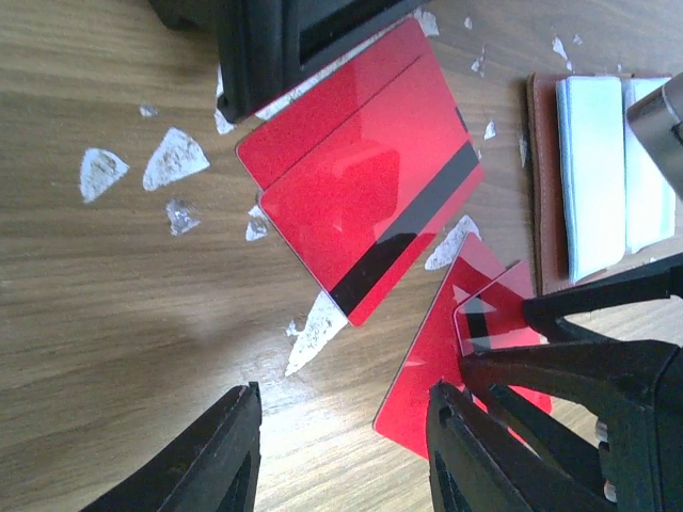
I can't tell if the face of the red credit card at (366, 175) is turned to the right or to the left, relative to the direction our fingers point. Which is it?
Right

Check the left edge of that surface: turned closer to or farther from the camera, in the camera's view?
Closer

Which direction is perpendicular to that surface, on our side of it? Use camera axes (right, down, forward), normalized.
[0.57, 0.04, -0.82]

